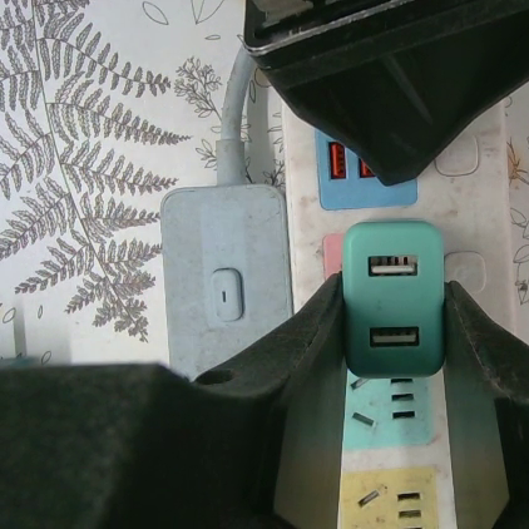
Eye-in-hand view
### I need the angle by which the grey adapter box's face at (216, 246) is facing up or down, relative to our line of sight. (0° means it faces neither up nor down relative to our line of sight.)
3° down

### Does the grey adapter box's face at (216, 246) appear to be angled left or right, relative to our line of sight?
left

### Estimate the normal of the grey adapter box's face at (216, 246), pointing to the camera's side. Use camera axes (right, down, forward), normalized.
x=-0.24, y=0.09, z=-0.97

